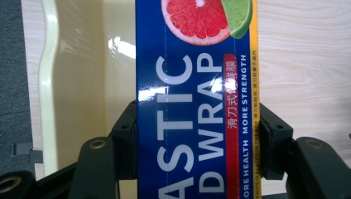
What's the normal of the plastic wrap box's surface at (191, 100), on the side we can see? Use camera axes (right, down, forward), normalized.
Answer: (0.03, -0.02, -1.00)
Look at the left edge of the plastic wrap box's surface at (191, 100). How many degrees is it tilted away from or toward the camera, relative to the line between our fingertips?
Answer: Toward by 2 degrees
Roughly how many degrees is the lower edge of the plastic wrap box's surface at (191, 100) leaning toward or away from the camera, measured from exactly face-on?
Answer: Toward by 1 degree
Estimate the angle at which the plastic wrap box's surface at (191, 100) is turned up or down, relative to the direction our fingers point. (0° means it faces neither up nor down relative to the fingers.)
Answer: Up by 19 degrees
